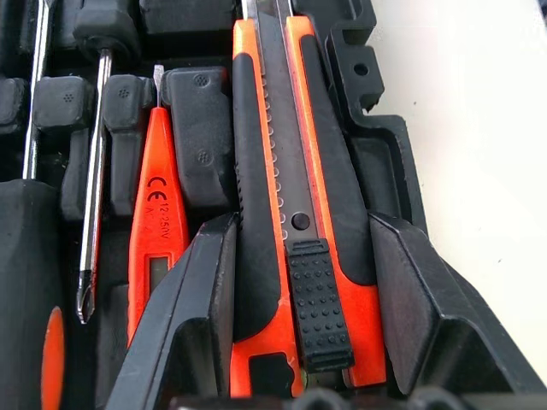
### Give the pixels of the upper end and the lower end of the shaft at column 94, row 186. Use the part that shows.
column 105, row 49 and column 85, row 323

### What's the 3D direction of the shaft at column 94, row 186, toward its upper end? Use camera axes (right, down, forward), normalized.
(-0.08, -0.96, 0.28)

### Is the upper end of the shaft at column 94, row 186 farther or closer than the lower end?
farther

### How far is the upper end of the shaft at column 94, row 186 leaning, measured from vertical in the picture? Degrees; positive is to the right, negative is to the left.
4

